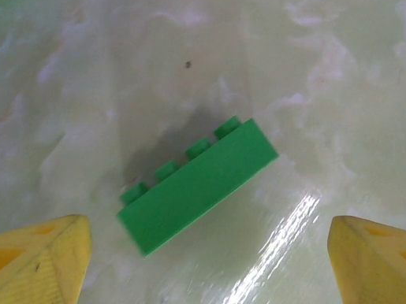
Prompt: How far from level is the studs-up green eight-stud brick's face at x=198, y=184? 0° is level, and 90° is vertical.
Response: 1 degree.

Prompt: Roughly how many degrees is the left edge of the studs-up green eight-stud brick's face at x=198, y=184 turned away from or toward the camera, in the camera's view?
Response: Toward the camera by 5 degrees.

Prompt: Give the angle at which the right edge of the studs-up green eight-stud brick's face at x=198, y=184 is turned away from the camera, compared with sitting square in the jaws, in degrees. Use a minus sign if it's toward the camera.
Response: 8

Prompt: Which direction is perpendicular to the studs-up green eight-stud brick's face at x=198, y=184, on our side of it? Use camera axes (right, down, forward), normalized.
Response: (0.11, -0.06, -0.99)

